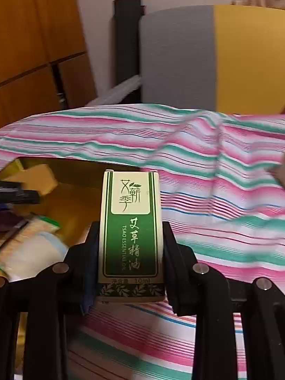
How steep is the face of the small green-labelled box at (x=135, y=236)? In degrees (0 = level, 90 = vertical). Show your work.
Normal (right, down, forward): [0.06, -0.51, -0.86]
Up: [-0.12, -0.75, -0.66]
Result: 21°
